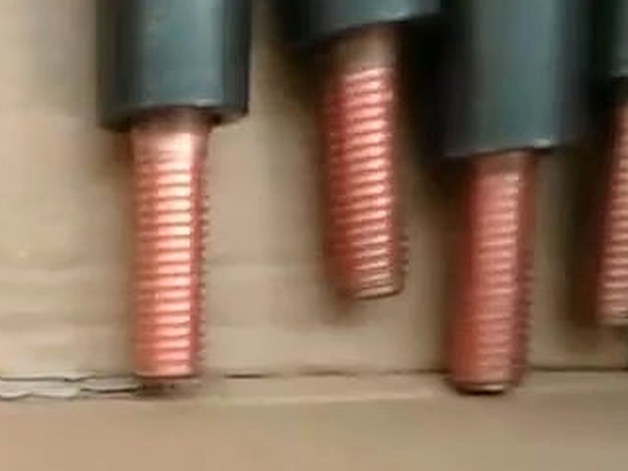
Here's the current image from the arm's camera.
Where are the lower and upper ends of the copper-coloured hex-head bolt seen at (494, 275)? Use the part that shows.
(483, 392) and (504, 152)
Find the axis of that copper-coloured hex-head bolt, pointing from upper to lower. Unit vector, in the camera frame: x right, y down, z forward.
[0.00, 1.00, 0.10]
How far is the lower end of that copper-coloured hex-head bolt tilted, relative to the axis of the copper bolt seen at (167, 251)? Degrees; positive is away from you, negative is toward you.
8
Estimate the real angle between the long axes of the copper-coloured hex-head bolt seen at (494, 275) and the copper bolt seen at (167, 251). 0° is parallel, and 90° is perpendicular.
8 degrees.
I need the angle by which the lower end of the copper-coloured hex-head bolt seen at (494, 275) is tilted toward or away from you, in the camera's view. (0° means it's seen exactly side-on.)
Away by 8 degrees.
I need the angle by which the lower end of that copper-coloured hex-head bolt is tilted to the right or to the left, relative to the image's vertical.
Left by 5 degrees.
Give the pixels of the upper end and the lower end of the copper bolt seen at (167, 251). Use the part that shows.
(171, 109) and (165, 386)
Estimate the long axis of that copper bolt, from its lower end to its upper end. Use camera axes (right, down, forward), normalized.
[0.01, -1.00, 0.04]
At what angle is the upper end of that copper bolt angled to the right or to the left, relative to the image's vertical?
Right by 1 degree.
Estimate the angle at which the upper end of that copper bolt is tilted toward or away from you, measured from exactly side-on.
Away by 1 degree.
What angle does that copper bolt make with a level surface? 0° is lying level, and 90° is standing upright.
0 degrees.
